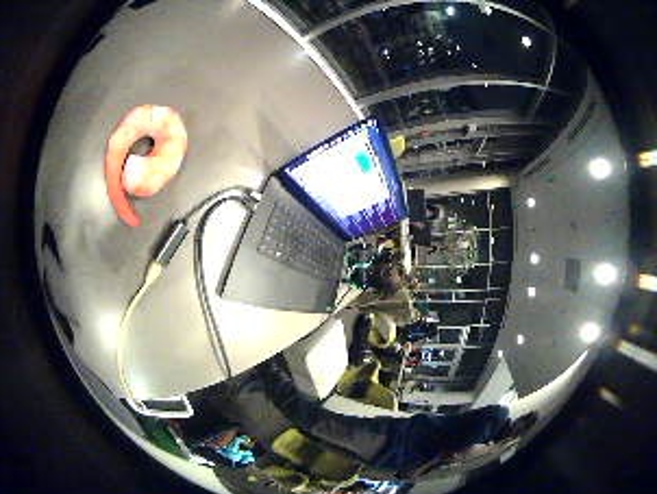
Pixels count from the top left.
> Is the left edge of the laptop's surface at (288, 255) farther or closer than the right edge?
closer
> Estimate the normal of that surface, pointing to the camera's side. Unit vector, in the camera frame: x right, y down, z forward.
[0.84, 0.02, -0.54]
